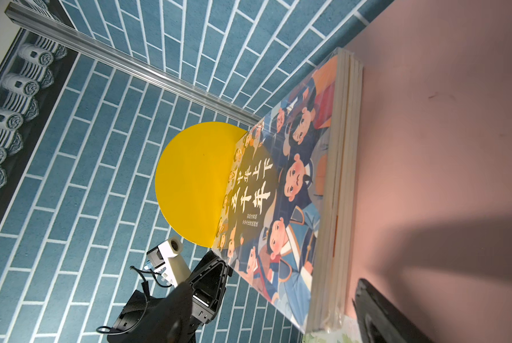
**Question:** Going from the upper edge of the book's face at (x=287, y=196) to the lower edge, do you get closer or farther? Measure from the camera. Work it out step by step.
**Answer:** Normal (right, down, forward): x=-0.89, y=-0.28, z=-0.35
Result: closer

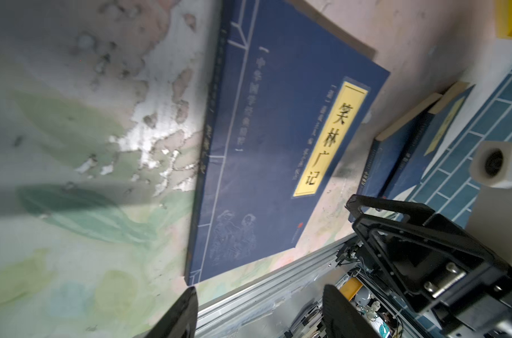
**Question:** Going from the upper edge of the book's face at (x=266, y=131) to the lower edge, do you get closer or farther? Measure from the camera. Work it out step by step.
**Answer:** Normal (right, down, forward): x=0.51, y=0.53, z=-0.68
Result: farther

